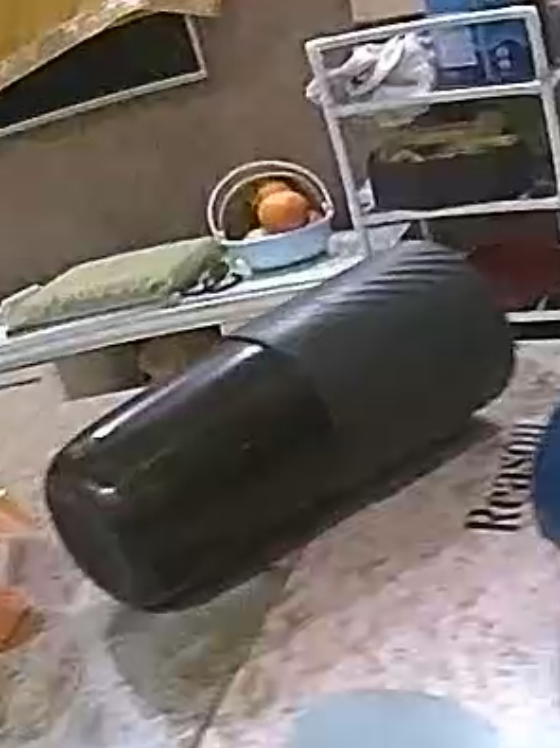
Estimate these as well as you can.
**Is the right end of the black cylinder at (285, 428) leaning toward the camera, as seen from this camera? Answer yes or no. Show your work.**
Ends: right (496, 300); left (81, 569)
Axis, left to right (right, down, forward): (0.75, -0.49, 0.44)
Result: no

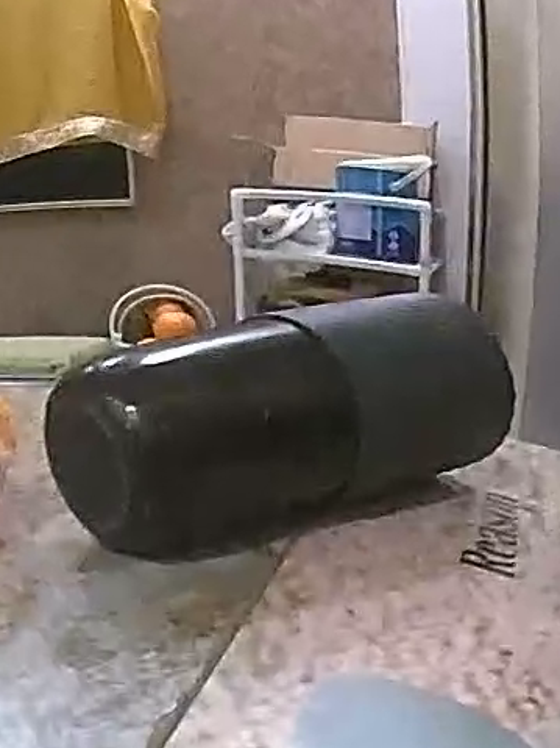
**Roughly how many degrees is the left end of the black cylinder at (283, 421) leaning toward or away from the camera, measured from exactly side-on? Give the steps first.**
Ends: left (63, 496); right (507, 364)
Axis, right to left (right, down, forward): (-0.77, 0.24, -0.59)
Result: toward by 38 degrees

